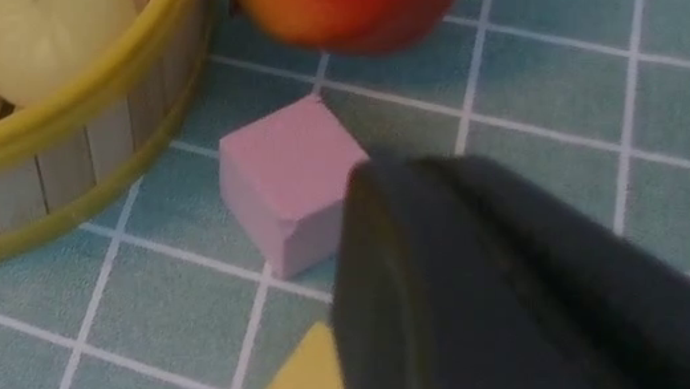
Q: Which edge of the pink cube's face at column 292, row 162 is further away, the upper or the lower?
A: the upper edge
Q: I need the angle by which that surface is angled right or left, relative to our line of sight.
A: 3° right
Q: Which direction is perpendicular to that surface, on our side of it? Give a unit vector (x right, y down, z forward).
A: (0.07, -0.51, -0.86)
